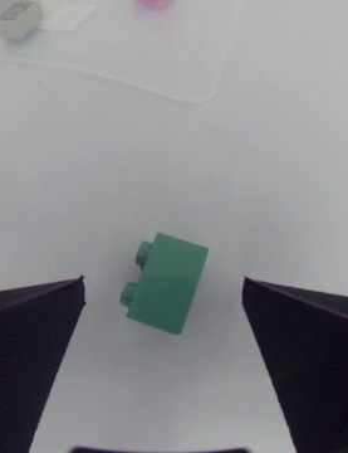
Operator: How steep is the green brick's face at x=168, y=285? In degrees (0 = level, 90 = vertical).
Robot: 3 deg
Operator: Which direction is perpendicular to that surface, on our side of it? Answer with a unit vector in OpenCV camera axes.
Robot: [0.03, -0.22, -0.97]
